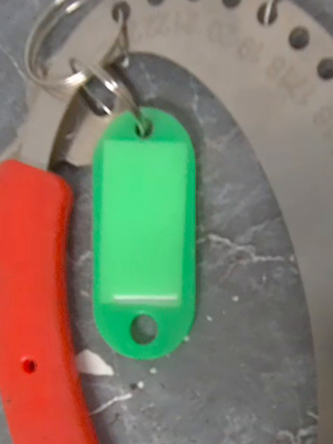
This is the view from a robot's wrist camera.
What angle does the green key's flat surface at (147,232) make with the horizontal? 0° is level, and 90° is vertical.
7 deg

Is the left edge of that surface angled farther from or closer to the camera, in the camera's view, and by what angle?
farther by 15 deg

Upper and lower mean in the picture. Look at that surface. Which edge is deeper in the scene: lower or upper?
upper

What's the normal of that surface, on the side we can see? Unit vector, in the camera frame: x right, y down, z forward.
(-0.22, -0.20, -0.95)

